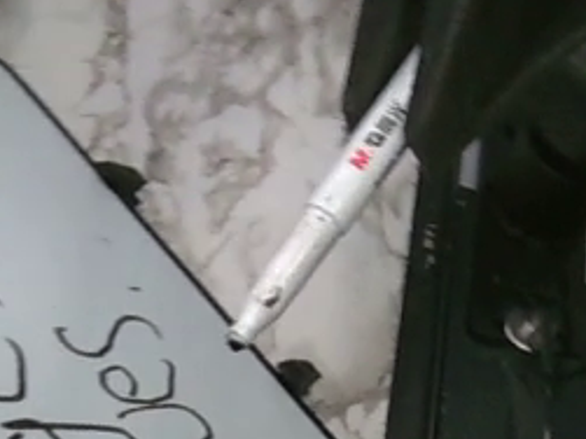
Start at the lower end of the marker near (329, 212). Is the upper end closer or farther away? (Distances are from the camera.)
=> farther away
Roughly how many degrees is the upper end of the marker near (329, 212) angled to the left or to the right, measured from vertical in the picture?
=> right by 34°
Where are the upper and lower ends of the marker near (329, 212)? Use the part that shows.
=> (431, 60) and (236, 349)
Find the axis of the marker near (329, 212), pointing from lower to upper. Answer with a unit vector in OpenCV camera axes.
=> [0.55, -0.79, 0.28]
